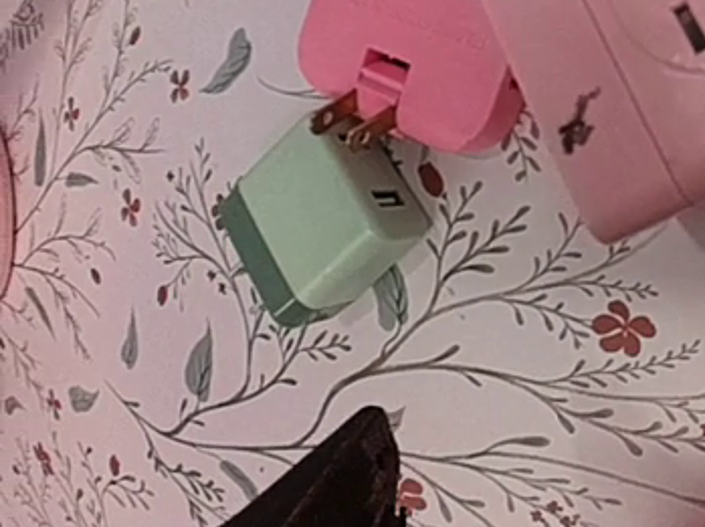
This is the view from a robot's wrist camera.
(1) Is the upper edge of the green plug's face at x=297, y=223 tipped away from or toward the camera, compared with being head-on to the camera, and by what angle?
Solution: toward the camera by 4 degrees
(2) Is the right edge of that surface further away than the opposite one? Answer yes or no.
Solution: no
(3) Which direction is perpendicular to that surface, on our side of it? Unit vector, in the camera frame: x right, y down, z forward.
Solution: [-0.58, 0.11, -0.80]
